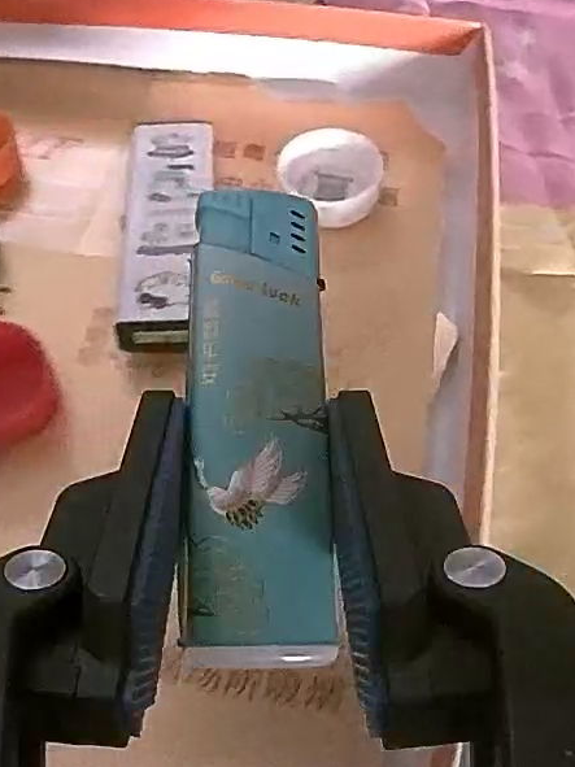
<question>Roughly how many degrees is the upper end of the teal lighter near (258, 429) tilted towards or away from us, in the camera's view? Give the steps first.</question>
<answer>Ends: upper (255, 188); lower (262, 669)
Axis, lower to upper (right, down, forward): (-0.03, -0.92, 0.39)
Result: 21 degrees away from us</answer>
